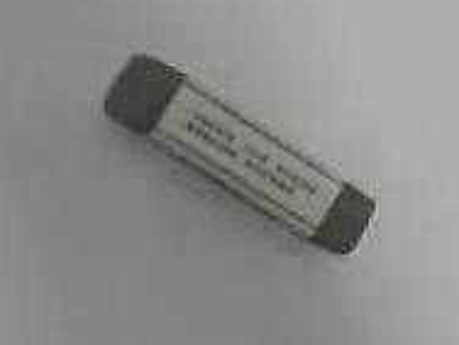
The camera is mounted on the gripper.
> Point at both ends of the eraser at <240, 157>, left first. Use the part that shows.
<116, 81> and <362, 233>
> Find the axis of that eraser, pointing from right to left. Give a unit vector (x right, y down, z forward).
x=-0.83, y=-0.51, z=-0.22
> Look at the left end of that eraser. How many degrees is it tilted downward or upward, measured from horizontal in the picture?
upward by 32°
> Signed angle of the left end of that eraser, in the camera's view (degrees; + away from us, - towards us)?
-13
